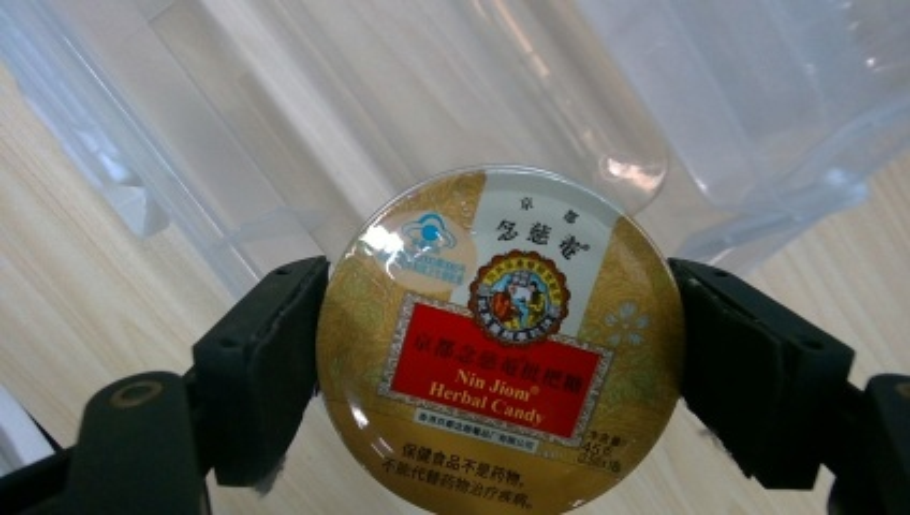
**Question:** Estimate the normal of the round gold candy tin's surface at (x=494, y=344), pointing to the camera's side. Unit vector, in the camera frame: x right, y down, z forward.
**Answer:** x=0.01, y=0.10, z=-1.00

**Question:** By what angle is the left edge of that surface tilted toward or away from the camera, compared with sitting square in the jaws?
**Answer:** 0°

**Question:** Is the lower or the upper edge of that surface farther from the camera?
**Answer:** the lower edge

